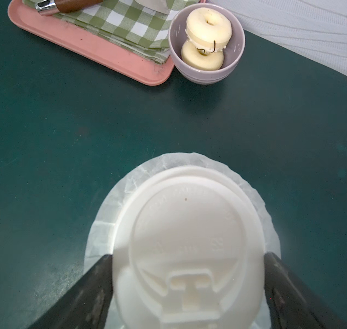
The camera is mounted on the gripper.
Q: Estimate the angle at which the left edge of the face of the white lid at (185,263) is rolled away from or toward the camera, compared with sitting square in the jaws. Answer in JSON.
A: {"direction": "toward", "degrees": 7}
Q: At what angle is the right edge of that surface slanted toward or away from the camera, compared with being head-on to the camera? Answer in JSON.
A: {"direction": "away", "degrees": 8}
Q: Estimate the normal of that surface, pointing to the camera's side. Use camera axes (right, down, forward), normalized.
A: (0.08, -0.48, -0.87)
